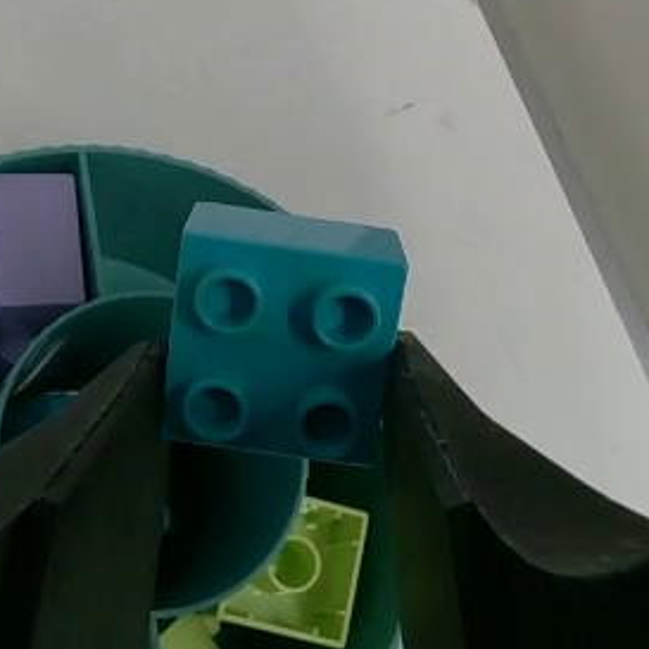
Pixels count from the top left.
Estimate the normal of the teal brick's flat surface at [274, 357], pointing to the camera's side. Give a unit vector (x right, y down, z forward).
(0.01, 0.31, -0.95)
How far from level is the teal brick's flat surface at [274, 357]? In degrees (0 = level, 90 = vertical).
42°
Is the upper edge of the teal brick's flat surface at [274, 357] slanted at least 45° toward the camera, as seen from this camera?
no
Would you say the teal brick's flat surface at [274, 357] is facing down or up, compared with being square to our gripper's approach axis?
up
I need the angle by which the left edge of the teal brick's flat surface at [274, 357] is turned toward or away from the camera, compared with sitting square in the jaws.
0°
